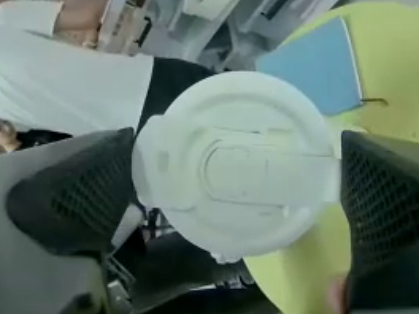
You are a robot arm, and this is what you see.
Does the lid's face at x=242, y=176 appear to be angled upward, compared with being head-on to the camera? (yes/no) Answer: No.
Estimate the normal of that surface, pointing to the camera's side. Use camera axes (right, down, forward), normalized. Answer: [-0.13, 0.30, -0.95]
